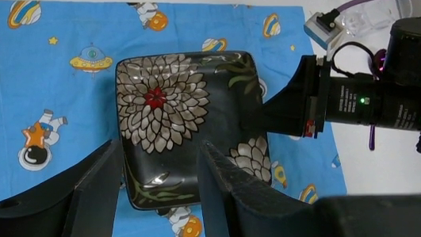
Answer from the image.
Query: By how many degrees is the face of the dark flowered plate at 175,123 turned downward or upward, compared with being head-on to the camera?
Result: 6 degrees upward
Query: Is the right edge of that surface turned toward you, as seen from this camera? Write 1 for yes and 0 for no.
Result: 0
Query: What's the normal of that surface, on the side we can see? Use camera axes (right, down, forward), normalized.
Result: x=0.29, y=-0.13, z=-0.95
